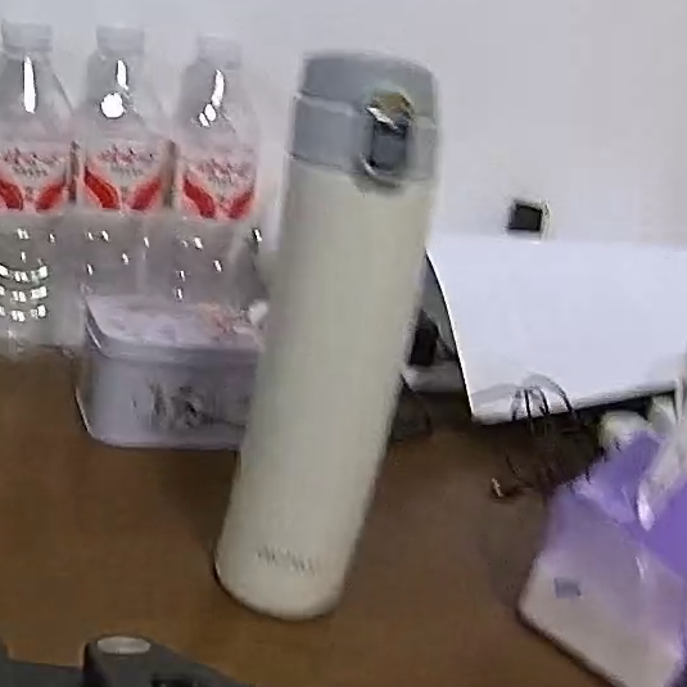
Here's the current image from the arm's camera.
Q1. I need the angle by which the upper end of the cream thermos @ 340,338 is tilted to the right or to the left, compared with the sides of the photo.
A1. 11° right

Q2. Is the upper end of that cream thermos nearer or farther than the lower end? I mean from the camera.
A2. Nearer

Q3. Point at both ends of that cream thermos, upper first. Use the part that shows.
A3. 375,53 and 269,617

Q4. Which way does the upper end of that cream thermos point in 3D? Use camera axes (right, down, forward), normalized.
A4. [0.20, -0.93, -0.31]

